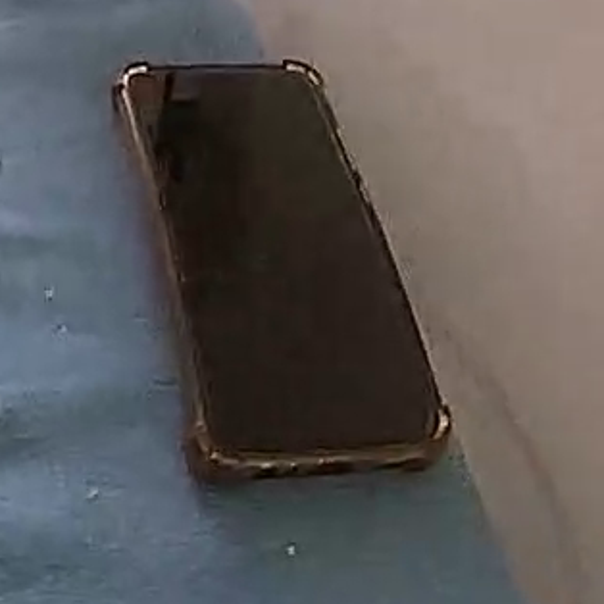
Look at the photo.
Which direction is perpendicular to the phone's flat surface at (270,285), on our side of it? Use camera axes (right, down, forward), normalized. x=0.25, y=-0.66, z=-0.70
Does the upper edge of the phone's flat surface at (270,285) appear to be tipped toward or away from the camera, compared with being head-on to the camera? away from the camera
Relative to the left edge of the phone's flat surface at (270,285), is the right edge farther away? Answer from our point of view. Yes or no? yes
